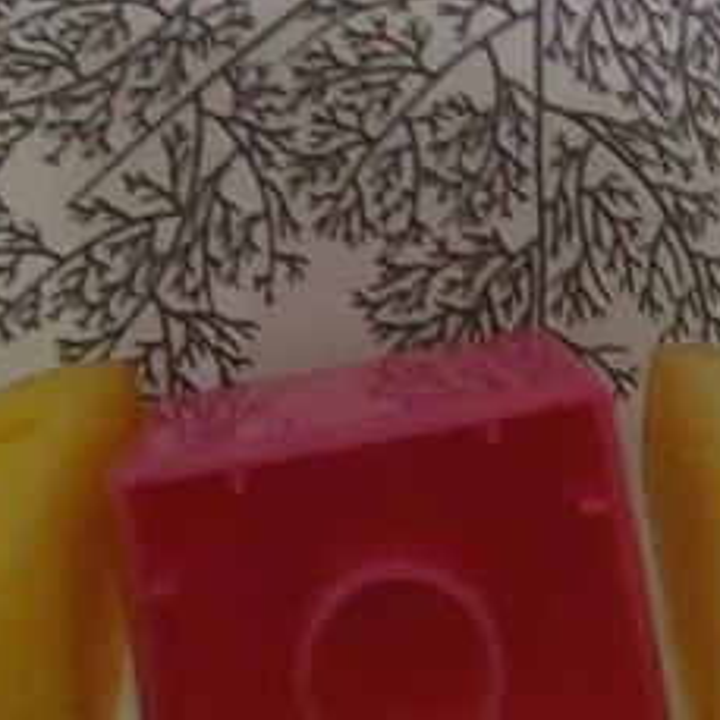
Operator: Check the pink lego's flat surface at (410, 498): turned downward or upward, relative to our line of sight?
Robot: down
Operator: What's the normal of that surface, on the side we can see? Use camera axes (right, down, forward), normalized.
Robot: x=0.02, y=0.27, z=-0.96
